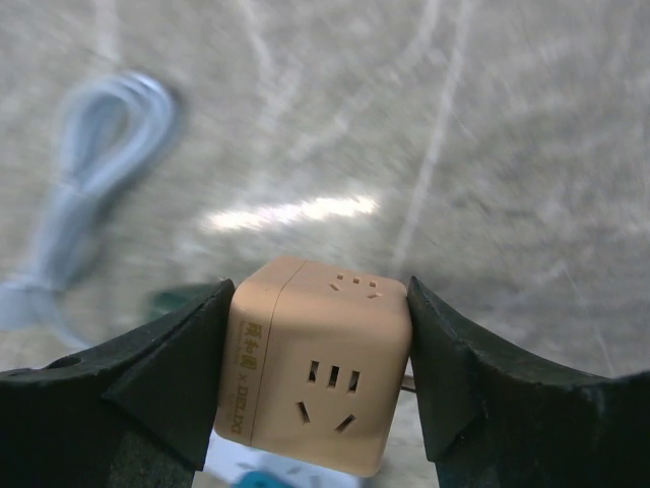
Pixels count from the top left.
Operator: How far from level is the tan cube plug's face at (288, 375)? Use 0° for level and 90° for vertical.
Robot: 11 degrees.
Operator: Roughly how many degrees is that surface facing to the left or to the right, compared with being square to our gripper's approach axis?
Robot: 8 degrees to the left.
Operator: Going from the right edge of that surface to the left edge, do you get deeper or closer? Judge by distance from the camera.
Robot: Deeper.
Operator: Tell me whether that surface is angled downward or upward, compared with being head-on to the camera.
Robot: Downward.
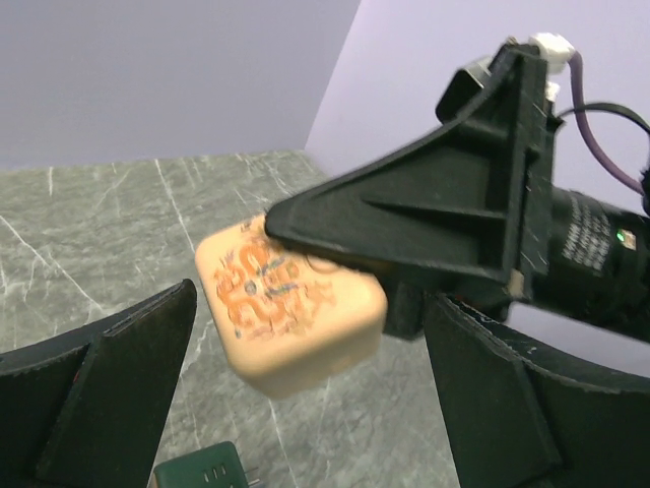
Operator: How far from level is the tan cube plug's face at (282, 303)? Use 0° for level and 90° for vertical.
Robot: 38 degrees.
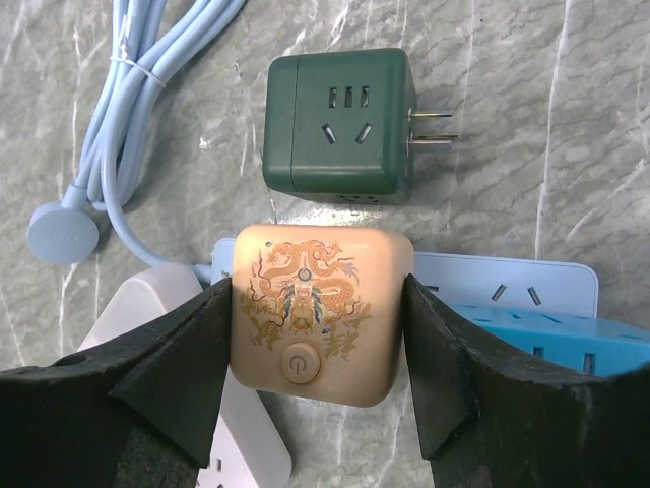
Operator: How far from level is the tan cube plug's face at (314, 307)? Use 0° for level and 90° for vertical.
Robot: 5 degrees.
